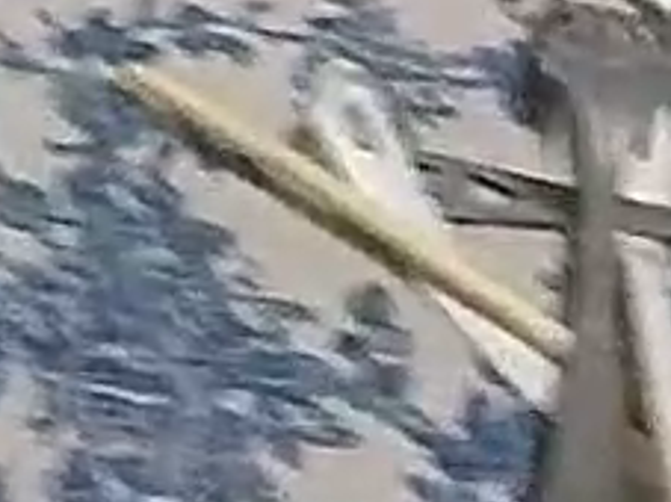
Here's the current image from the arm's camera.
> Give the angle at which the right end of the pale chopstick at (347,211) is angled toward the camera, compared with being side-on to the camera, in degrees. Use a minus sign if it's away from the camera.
14
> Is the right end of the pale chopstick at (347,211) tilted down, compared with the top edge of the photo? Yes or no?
yes
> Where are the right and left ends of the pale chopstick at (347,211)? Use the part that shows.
(564,353) and (126,74)
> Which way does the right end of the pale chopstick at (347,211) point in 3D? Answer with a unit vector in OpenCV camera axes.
[0.82, 0.52, -0.24]
